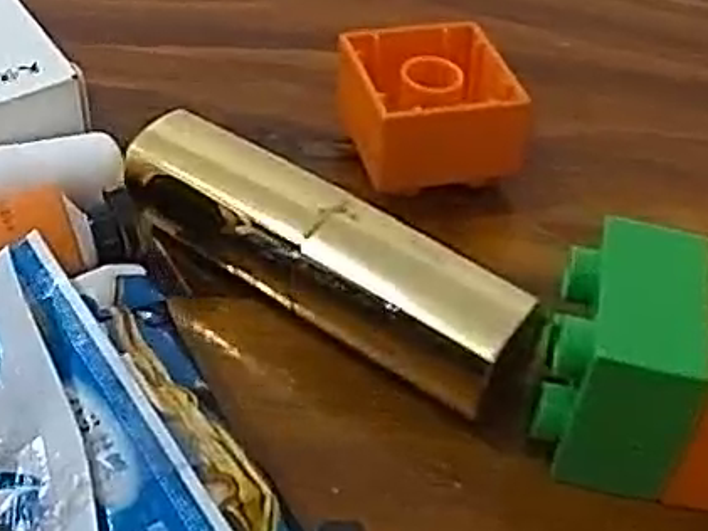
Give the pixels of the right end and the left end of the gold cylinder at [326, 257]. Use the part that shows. [520, 370] and [129, 147]
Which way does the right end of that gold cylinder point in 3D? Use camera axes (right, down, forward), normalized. [0.80, 0.45, -0.40]
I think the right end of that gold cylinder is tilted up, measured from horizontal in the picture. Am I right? No
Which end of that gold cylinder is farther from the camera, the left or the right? Left
